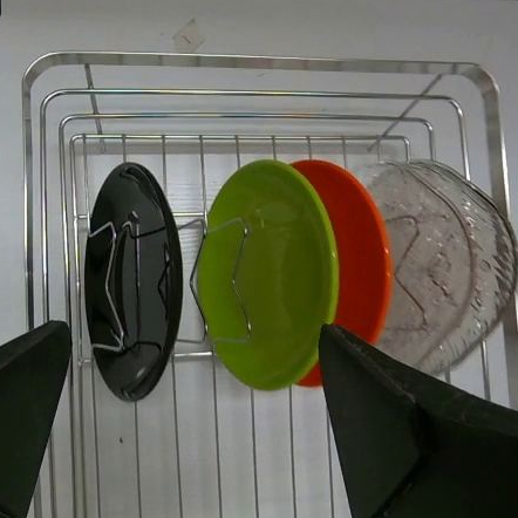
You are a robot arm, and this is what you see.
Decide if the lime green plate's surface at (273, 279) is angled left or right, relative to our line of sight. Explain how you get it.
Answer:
Normal (right, down, forward): [-0.80, 0.00, -0.60]
Result: left
